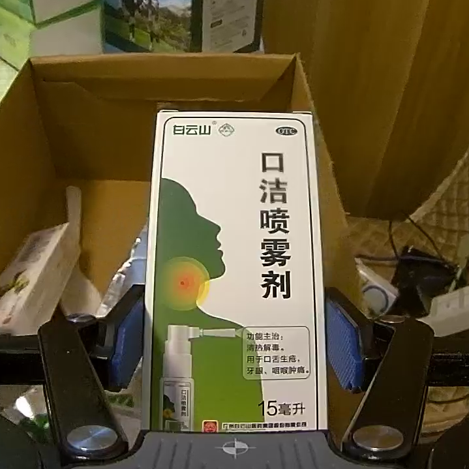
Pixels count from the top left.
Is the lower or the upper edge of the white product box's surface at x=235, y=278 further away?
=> upper
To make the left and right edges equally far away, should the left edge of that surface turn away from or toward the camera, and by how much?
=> turn it away from the camera by 2°
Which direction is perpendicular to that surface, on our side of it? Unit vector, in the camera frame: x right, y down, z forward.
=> [0.03, -0.30, -0.95]
